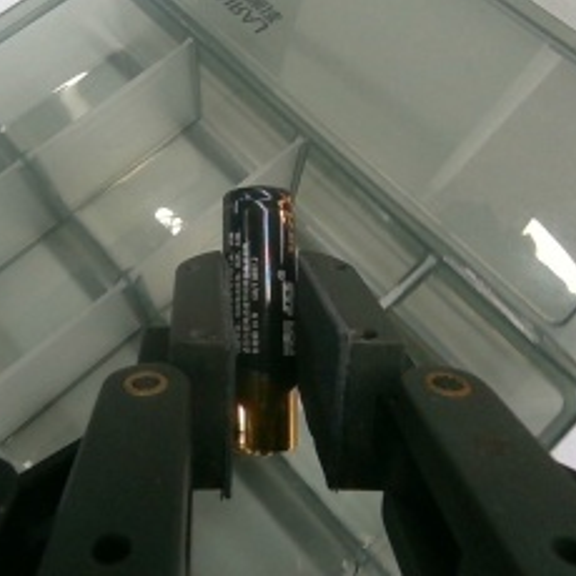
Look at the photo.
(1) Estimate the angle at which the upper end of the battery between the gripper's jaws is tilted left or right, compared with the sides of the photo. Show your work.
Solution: Ends: upper (260,188); lower (268,454)
Result: 2° left
